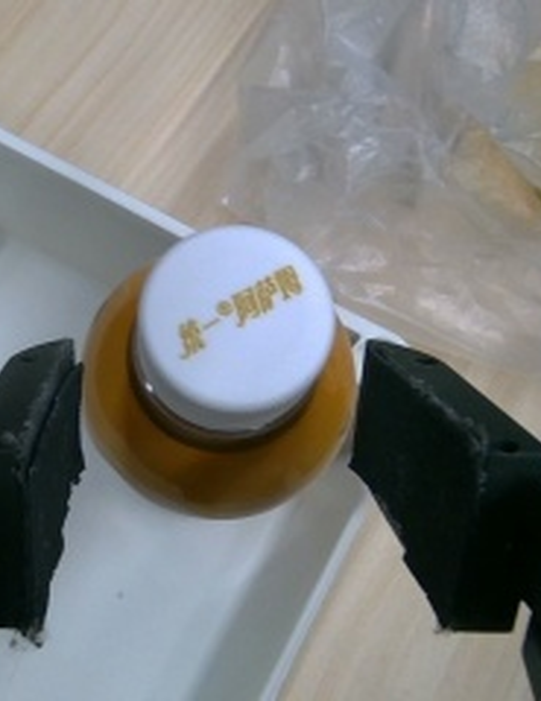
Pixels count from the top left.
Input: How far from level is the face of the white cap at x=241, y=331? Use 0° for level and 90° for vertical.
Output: 1 degree.
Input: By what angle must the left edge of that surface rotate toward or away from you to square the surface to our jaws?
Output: Turn it 2 degrees toward me.
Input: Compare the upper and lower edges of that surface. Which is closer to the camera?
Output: Lower.
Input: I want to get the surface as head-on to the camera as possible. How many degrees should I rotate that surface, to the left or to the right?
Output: Turn it 5 degrees left.
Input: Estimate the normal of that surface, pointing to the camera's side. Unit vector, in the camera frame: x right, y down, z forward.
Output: x=0.13, y=-0.26, z=-0.96
